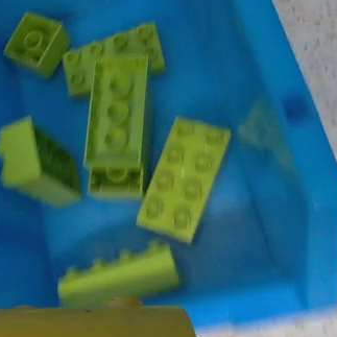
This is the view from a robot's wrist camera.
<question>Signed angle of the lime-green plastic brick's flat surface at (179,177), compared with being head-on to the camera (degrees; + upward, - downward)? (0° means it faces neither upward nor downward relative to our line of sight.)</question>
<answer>13</answer>
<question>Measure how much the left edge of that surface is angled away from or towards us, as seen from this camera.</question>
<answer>4° away from us.</answer>
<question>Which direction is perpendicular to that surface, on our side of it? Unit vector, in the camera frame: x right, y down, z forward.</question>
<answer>x=-0.10, y=-0.25, z=-0.96</answer>
